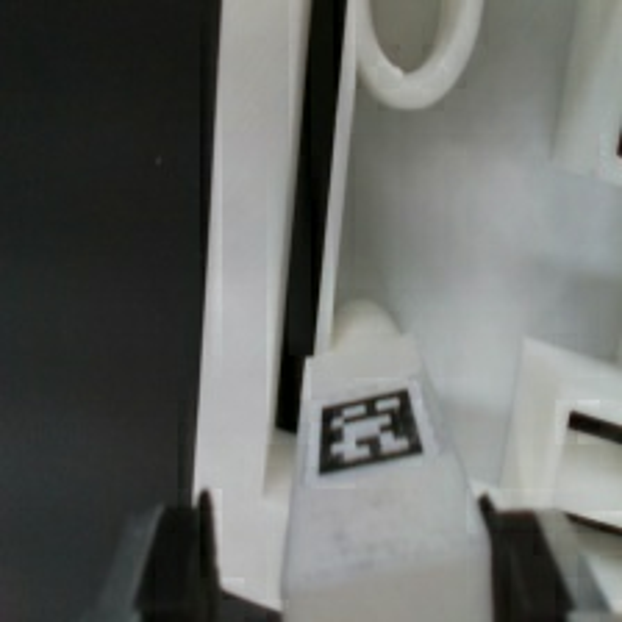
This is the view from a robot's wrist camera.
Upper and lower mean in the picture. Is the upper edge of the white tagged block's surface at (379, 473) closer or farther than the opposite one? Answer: Farther.
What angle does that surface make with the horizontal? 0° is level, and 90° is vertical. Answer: 90 degrees.
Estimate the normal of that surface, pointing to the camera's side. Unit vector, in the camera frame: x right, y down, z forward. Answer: x=-0.12, y=-0.96, z=-0.23
